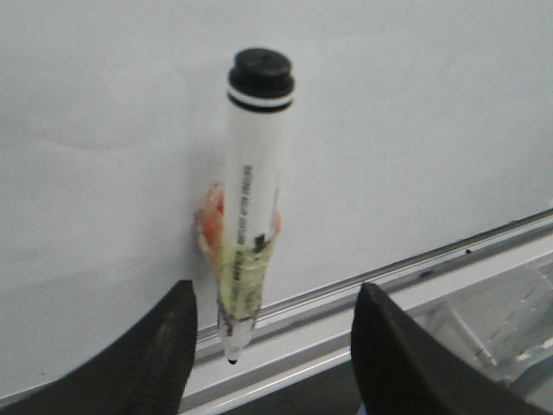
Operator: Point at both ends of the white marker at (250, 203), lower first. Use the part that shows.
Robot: (235, 363) and (263, 49)
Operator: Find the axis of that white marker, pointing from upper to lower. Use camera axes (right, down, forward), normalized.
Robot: [-0.11, 0.73, 0.67]
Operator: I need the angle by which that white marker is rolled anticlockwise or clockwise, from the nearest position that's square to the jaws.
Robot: 4 deg clockwise
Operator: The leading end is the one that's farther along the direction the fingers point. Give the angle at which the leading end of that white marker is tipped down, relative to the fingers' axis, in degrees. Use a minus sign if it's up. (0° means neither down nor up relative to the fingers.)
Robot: 70
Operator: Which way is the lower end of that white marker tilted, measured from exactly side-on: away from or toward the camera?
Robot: away from the camera
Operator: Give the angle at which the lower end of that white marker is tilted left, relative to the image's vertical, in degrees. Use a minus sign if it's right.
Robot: 5
